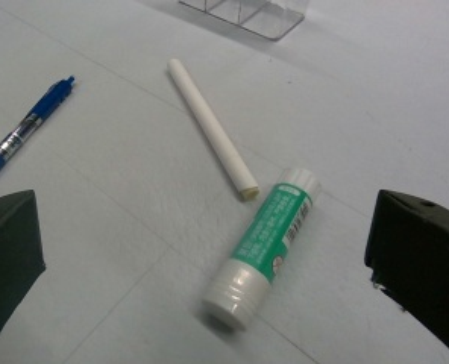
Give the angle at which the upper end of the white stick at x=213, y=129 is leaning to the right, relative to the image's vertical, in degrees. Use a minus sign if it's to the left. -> -31
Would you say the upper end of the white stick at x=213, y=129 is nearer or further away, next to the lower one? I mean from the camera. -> Further away
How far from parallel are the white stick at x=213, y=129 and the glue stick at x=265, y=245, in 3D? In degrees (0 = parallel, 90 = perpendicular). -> 55 deg
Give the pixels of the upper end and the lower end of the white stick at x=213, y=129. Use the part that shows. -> x=171, y=59 and x=254, y=197
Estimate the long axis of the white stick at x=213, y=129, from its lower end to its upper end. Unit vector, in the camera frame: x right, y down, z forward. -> (-0.42, -0.76, 0.50)
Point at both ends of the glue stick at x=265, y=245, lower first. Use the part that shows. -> x=220, y=320 and x=309, y=171
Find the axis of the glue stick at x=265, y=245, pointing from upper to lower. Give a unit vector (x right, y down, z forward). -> (-0.51, 0.69, -0.51)
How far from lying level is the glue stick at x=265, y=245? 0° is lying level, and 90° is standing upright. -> 1 deg
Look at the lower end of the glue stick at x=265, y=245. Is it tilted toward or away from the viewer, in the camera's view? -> Toward
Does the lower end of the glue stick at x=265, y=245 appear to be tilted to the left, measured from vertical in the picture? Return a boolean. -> True
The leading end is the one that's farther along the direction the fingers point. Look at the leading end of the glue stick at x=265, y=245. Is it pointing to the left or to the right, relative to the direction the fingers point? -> Right
